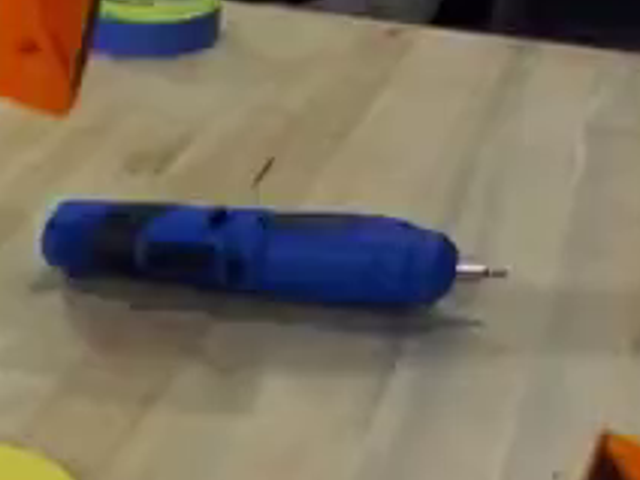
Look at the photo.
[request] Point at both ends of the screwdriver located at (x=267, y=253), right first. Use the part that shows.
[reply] (x=505, y=279) and (x=43, y=229)
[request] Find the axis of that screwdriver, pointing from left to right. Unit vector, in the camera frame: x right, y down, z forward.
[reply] [0.99, 0.12, -0.05]
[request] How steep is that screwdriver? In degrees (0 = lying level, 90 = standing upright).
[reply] 1 deg
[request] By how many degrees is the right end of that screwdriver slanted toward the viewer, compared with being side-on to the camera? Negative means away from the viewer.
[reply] 5
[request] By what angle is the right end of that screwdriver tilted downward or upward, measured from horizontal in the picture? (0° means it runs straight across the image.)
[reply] down by 6 deg
